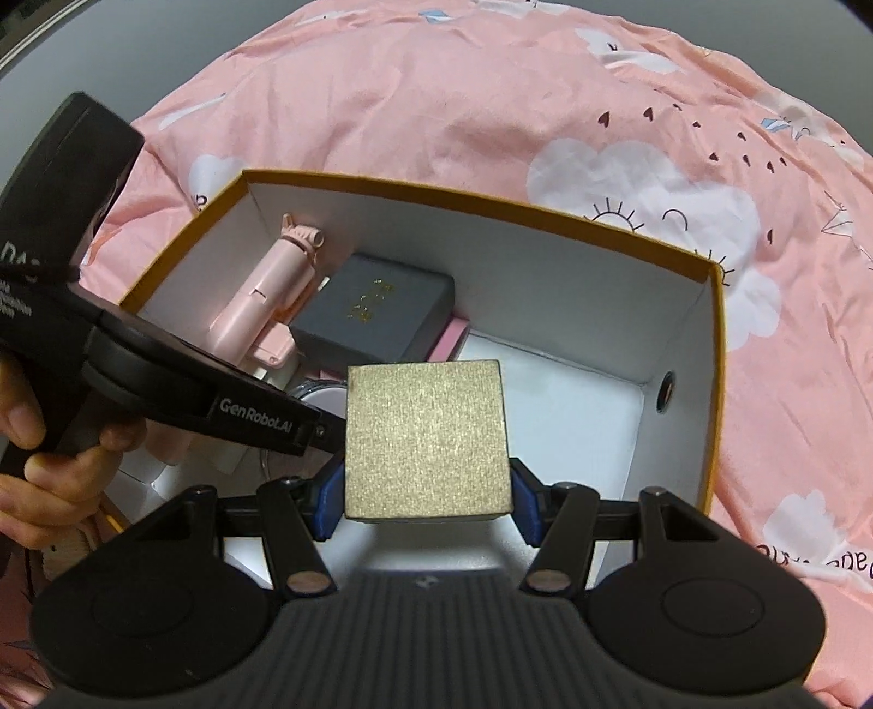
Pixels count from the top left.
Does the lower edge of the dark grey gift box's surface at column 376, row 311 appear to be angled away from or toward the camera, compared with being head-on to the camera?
Toward
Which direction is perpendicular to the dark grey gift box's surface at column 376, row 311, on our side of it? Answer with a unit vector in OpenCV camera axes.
(-0.05, -0.58, -0.81)
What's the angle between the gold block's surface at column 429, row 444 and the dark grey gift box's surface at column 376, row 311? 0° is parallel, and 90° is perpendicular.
4°
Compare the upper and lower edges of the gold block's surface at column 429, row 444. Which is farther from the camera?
Upper
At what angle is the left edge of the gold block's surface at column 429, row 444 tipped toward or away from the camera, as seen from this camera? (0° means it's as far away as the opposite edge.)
Away by 1°
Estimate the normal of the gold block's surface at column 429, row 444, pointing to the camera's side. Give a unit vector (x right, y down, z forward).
(-0.01, -0.53, -0.85)
